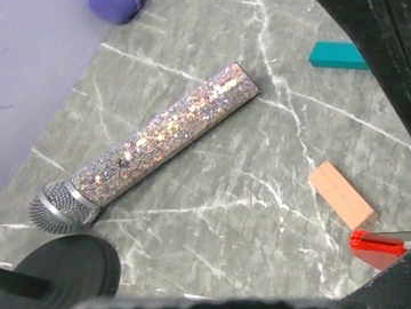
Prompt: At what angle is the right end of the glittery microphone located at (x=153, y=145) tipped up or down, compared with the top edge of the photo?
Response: 37 degrees up

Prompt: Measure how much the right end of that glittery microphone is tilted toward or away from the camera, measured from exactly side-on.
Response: 9 degrees toward

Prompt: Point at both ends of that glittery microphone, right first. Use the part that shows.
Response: (x=247, y=75) and (x=40, y=229)

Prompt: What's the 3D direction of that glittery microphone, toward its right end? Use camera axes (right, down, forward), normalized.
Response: x=0.75, y=-0.66, z=-0.10

